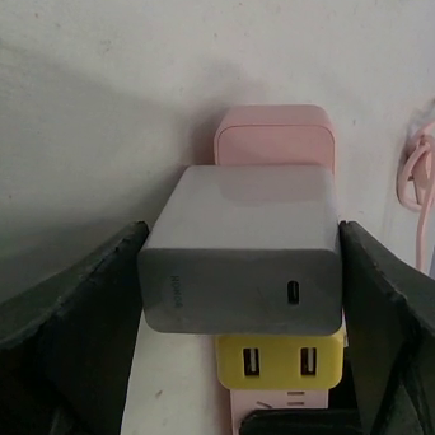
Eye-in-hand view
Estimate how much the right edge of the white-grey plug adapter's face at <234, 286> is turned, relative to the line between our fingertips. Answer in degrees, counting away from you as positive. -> -2
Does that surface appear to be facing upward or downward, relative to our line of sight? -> down
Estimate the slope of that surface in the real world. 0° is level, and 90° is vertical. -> 62 degrees
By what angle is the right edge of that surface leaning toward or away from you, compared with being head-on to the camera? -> toward by 7 degrees
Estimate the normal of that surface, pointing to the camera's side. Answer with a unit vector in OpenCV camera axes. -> (-0.13, 0.46, -0.88)
